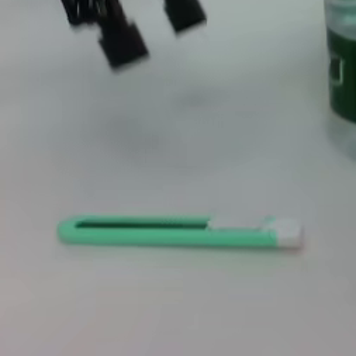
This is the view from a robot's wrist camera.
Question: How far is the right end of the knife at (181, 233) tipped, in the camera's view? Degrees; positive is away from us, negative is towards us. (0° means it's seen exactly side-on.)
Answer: -19

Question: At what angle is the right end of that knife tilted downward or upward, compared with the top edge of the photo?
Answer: 2° downward

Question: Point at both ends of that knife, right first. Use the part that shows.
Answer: (301, 238) and (57, 228)

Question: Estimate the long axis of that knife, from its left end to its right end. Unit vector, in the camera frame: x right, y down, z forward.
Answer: (0.94, 0.04, -0.33)

